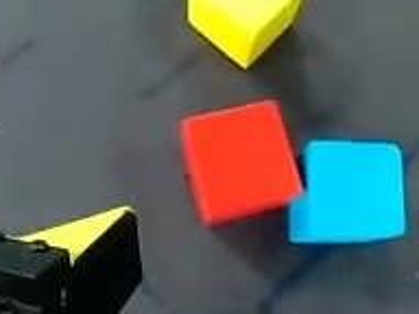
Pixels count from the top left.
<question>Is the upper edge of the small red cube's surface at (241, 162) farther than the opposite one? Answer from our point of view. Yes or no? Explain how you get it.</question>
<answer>Normal (right, down, forward): x=-0.02, y=-0.17, z=-0.99
Result: yes</answer>
